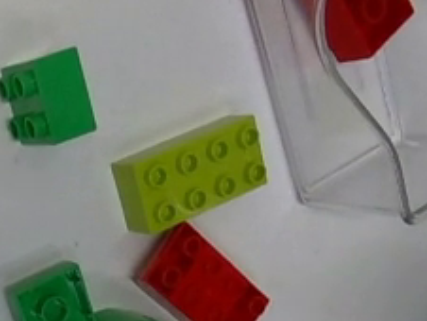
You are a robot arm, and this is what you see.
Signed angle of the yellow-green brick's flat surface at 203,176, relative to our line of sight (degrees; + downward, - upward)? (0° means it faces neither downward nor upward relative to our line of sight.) 2
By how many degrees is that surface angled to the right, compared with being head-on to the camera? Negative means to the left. 36
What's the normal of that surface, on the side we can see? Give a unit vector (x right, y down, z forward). [0.60, 0.02, -0.80]
